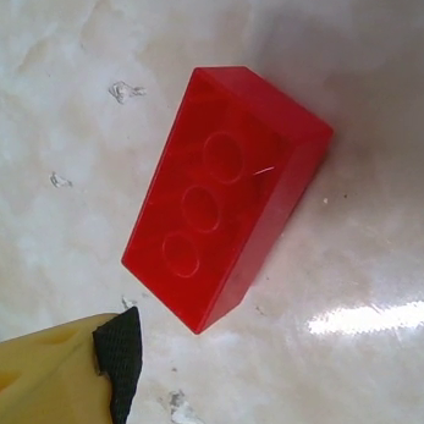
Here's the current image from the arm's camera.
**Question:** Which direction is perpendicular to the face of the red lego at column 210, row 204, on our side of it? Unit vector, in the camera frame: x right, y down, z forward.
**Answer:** (-0.65, 0.26, -0.71)

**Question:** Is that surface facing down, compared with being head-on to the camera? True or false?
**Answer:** true

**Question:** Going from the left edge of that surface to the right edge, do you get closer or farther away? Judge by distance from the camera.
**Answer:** closer

